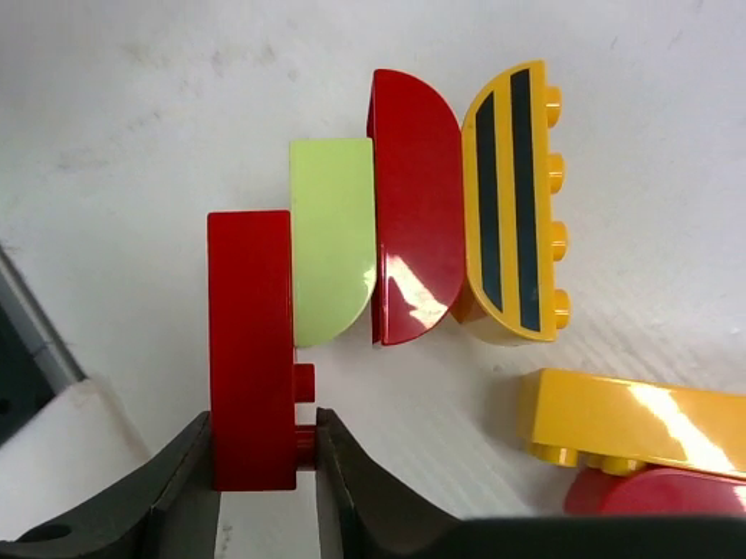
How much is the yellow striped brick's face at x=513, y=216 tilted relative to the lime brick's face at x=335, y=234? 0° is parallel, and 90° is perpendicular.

1°

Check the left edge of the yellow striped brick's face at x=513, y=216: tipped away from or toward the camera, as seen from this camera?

toward

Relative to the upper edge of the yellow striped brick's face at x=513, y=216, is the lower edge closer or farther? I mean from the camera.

closer

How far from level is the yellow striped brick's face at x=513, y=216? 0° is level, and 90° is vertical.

12°

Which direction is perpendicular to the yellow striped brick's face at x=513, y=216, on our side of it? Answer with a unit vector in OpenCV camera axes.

(0.10, -0.15, -0.98)

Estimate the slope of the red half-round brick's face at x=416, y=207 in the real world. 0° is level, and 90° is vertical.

10°

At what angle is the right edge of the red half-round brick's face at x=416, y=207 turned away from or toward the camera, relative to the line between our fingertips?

toward by 5°

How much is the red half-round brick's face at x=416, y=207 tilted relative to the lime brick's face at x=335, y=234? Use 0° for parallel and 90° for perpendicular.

2°

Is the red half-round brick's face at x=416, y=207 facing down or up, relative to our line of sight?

up

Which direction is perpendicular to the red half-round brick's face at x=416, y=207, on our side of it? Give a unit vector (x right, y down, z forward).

(0.05, -0.15, -0.99)

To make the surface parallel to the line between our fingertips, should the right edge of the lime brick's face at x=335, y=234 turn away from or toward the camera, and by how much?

turn it away from the camera by 3°

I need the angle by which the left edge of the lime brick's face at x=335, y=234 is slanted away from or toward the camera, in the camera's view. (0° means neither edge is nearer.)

toward by 1°

